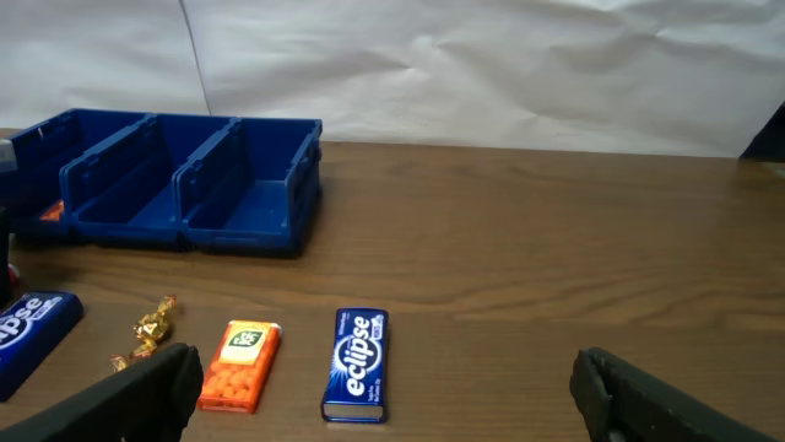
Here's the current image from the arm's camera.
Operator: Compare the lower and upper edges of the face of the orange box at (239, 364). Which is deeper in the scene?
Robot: the upper edge
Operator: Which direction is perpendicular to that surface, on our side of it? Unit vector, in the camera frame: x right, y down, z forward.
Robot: x=0.03, y=-0.78, z=-0.63
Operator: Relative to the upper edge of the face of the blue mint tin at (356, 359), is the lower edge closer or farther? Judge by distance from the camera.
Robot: closer
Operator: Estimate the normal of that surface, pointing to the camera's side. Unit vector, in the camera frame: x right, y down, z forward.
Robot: x=0.03, y=-0.81, z=-0.58
